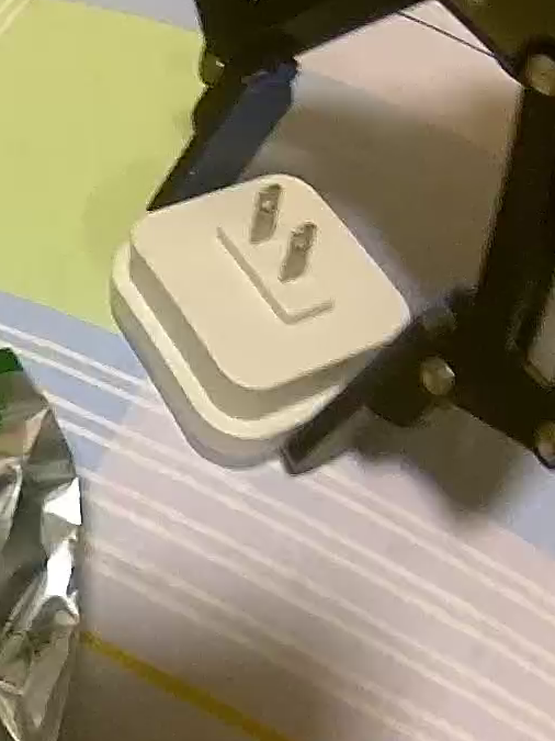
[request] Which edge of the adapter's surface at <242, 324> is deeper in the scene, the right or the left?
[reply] the right edge
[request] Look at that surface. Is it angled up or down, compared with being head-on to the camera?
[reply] up
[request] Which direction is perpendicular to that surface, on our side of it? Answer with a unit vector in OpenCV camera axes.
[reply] [0.17, -0.53, -0.83]
